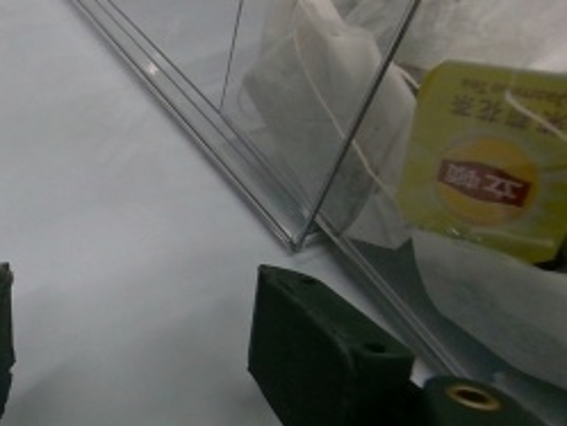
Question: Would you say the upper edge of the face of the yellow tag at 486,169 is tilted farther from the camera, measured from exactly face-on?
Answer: No.

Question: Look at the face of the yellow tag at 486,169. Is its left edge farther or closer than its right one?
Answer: Farther.

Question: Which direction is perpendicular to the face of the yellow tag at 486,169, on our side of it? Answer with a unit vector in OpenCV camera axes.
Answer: (-0.71, 0.27, -0.65)

